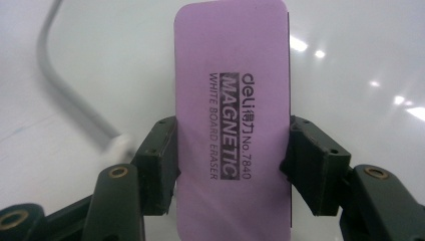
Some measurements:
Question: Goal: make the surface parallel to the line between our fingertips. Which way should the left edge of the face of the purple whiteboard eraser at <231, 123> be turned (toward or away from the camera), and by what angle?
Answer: turn it 8 deg toward the camera

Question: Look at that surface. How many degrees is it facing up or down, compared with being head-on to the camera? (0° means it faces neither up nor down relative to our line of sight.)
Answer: 6 deg down

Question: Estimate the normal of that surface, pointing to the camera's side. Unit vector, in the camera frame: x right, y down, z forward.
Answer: [-0.14, 0.09, -0.99]

